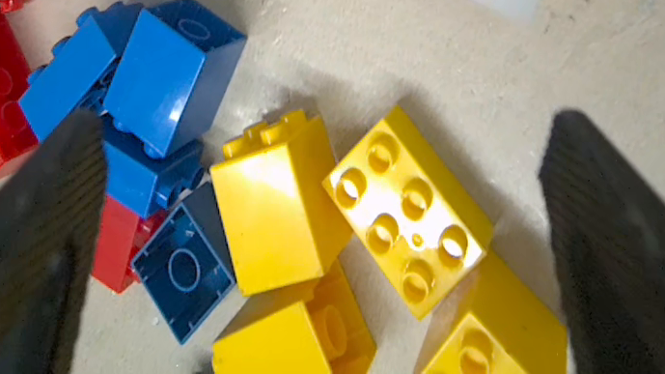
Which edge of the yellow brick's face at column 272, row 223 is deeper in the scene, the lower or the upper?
The lower edge.
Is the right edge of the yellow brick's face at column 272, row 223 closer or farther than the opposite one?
Closer.
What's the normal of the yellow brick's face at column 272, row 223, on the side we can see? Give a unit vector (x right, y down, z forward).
[-0.34, 0.32, -0.89]
